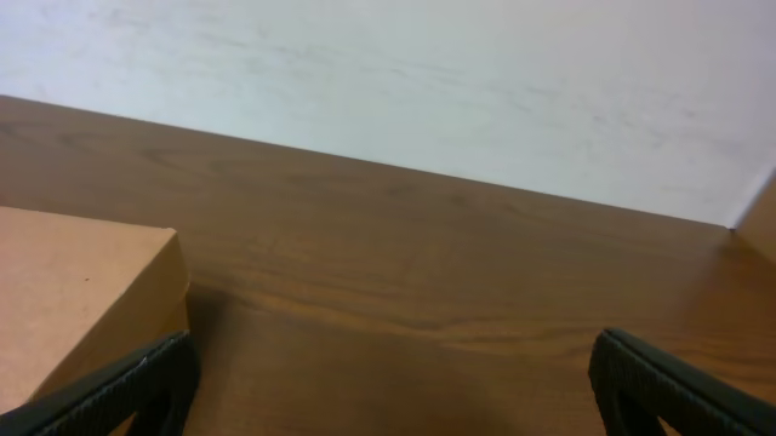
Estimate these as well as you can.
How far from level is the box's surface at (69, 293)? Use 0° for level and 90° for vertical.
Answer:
2 deg
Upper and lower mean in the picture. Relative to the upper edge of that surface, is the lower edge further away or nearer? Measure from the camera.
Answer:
nearer
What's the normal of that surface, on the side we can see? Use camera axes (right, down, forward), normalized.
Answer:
x=0.15, y=-0.86, z=-0.49
